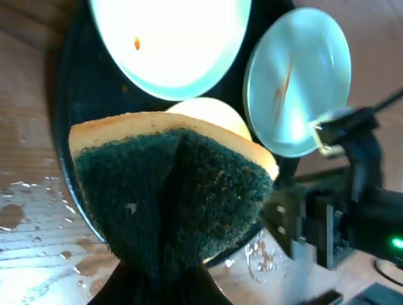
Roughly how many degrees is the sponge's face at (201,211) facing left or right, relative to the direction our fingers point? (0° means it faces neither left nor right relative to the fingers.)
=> Right by 4°.
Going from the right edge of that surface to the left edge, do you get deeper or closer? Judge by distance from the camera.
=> Closer.
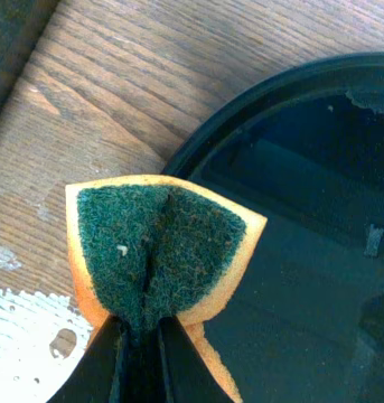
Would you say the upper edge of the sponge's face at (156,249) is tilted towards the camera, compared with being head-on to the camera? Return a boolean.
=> False
